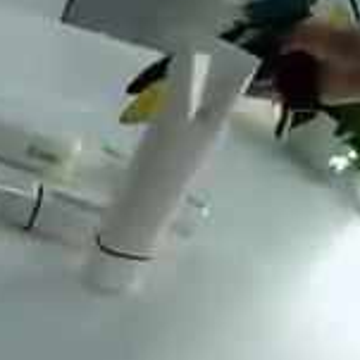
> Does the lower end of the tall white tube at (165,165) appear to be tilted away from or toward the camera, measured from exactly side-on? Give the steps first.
Ends: lower (99,290); upper (224,40)
Axis, upper to lower (right, down, forward): [-0.45, 0.83, 0.32]
Result: Away.
